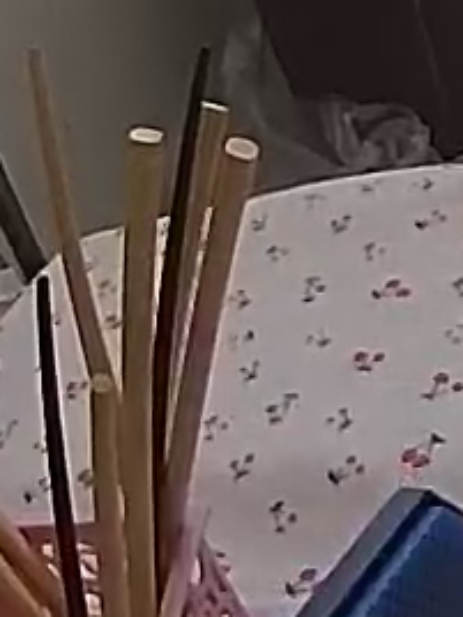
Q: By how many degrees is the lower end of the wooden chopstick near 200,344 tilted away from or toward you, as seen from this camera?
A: 37 degrees away from me
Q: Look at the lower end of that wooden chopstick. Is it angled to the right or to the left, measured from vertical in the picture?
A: To the left
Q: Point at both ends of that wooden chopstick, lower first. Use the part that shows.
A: 167,553 and 244,136
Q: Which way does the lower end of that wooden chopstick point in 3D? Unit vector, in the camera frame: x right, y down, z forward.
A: (-0.19, 0.80, 0.57)
